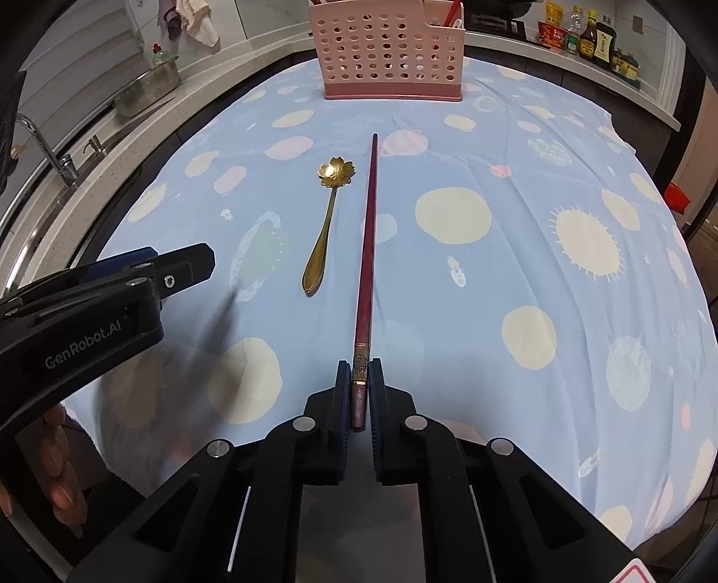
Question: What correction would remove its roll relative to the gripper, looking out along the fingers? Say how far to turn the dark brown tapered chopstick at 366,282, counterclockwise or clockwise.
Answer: Turn it counterclockwise by 5°.

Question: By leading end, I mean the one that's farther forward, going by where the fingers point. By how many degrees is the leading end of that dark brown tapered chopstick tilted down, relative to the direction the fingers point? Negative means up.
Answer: -46

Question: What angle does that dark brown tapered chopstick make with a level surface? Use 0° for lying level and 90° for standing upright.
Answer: 1°.

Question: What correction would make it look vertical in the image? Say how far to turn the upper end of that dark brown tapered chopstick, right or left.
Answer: Turn it left by 4°.

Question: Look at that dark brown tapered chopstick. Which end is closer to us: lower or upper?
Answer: Lower.

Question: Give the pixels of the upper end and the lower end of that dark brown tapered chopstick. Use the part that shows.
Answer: 375,133 and 356,431

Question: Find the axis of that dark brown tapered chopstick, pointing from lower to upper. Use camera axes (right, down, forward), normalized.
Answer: x=0.07, y=-0.86, z=0.51

